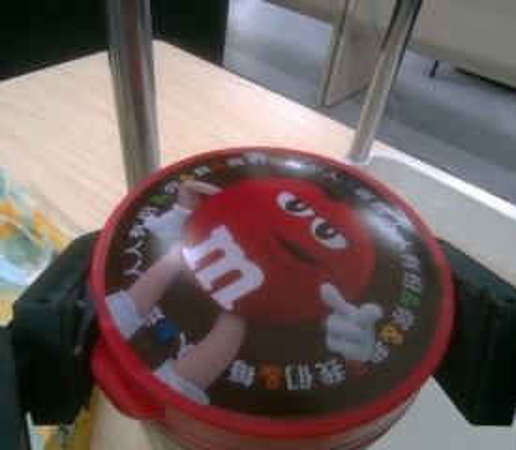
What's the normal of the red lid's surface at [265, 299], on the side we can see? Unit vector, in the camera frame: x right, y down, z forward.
(0.10, -0.66, -0.75)
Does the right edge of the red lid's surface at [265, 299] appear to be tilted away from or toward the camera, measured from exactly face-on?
Away.
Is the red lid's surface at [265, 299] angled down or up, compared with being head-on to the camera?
Up.
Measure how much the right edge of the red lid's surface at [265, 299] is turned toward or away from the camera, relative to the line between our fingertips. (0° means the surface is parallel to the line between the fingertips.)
Away by 1 degree.
